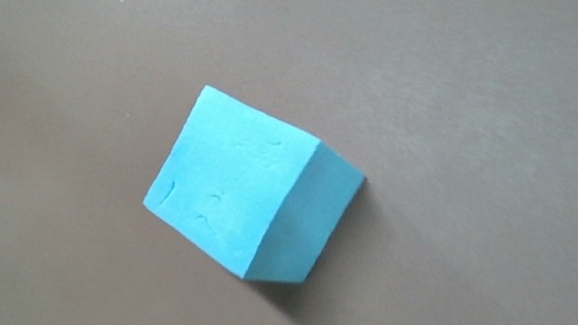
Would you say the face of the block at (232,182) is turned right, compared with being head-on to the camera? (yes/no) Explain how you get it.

Normal (right, down, forward): x=-0.39, y=-0.24, z=-0.89
Result: no

